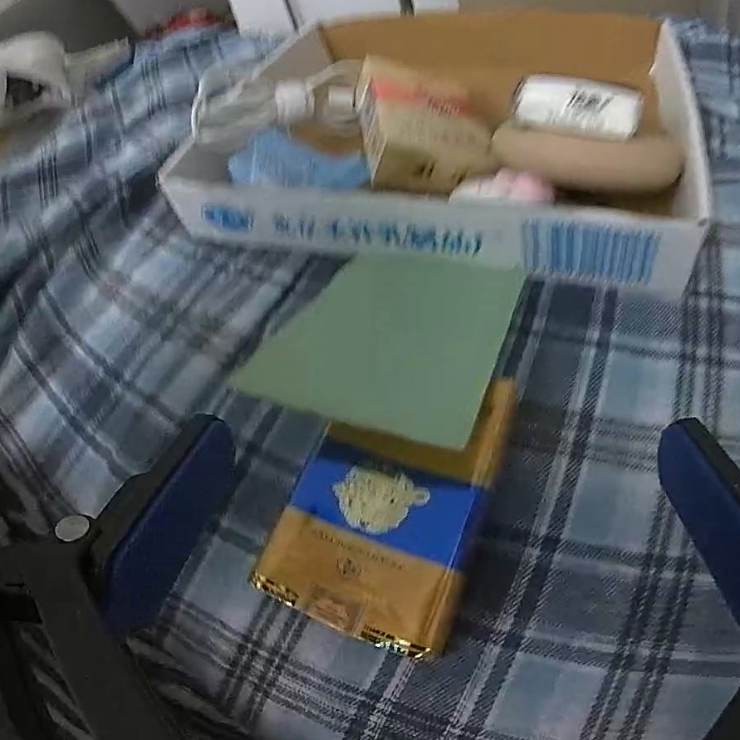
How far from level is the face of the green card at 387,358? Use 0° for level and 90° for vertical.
5 deg
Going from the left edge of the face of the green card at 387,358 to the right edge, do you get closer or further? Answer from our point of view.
closer
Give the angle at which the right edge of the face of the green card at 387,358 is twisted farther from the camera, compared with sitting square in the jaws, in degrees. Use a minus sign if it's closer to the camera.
-6
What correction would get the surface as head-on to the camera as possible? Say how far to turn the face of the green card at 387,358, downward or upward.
turn it downward by 37 deg
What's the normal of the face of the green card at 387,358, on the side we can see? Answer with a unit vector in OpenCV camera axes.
x=-0.20, y=-0.57, z=-0.79
